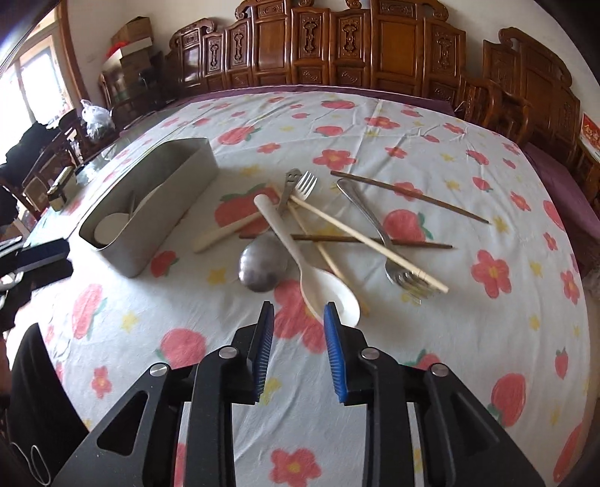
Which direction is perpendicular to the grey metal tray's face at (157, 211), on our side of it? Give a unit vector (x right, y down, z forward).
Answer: (0.94, 0.24, -0.25)
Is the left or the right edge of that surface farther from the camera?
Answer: right
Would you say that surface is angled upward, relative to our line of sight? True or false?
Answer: false
